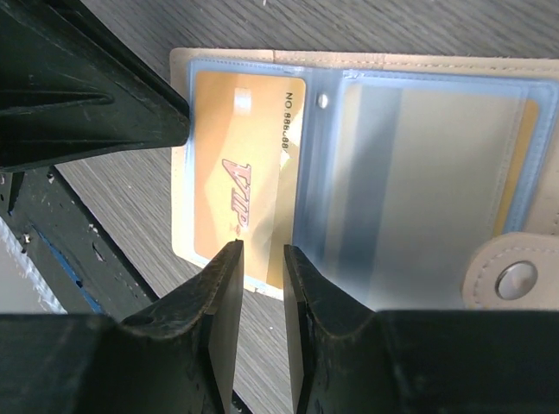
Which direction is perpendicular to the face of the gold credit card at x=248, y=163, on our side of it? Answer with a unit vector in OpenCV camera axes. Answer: x=-0.54, y=0.25, z=-0.80
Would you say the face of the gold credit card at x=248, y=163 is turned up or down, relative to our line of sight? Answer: Down.
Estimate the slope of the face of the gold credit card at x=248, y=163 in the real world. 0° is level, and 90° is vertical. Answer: 1°.
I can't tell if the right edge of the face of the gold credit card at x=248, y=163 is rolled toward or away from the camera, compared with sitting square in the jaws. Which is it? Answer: Toward.
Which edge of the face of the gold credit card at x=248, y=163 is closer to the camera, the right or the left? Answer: Right.
